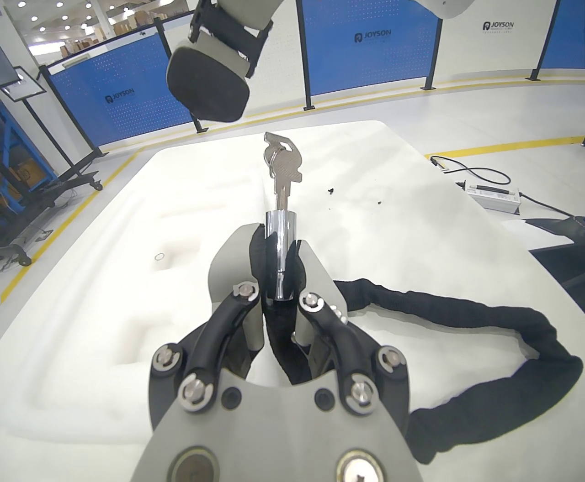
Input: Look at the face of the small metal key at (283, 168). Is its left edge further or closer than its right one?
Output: Closer
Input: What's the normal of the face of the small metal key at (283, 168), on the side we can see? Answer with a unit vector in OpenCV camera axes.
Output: [0.40, -0.01, -0.92]
